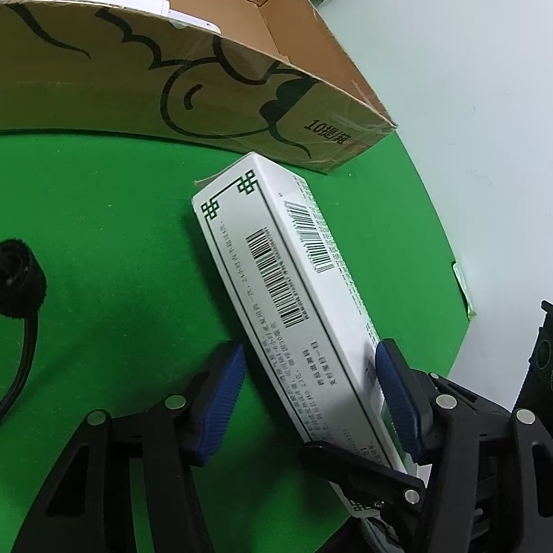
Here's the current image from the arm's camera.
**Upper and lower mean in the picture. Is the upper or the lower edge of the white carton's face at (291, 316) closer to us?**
The upper edge.

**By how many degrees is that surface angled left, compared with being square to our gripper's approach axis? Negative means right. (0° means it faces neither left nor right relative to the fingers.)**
18

